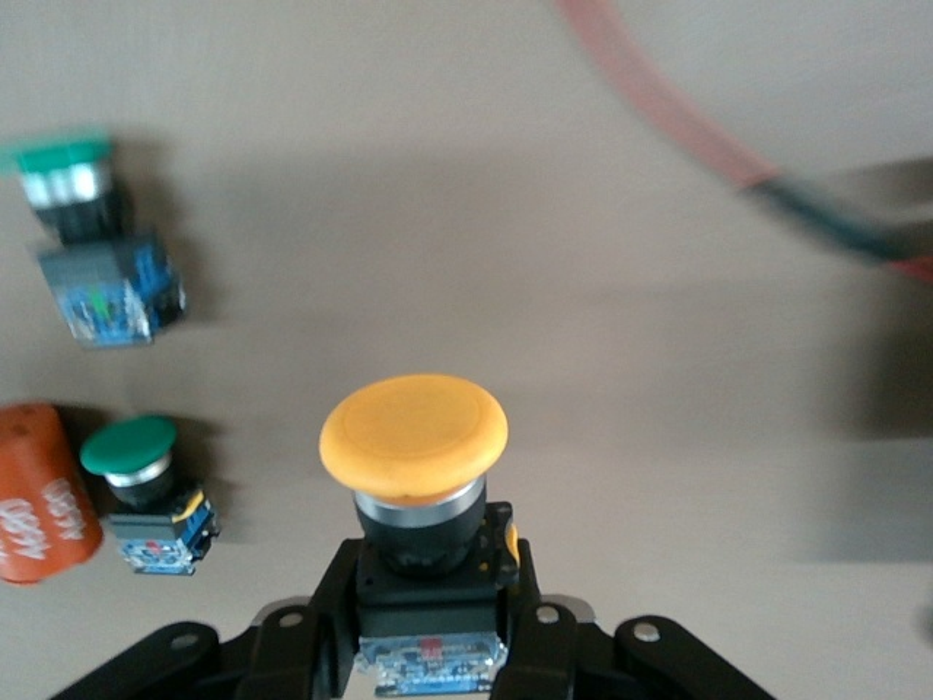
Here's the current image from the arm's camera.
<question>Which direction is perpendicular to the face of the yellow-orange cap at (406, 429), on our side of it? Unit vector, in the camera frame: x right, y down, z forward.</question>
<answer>(-0.04, -0.84, -0.55)</answer>
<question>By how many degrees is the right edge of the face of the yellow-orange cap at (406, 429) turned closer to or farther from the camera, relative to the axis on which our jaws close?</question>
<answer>Closer to the camera by 1 deg</answer>
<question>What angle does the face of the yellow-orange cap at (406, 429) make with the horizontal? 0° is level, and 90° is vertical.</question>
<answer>82 deg</answer>
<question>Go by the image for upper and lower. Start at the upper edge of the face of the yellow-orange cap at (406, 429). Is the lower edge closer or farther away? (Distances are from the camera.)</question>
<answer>Closer</answer>
